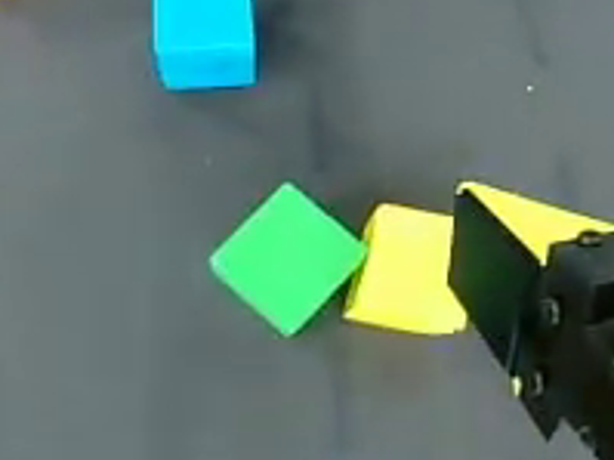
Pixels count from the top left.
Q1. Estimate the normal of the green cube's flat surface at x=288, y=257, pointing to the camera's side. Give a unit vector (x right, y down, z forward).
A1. x=0.05, y=-0.19, z=-0.98

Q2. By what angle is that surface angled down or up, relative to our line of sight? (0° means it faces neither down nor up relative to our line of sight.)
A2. 8 degrees up

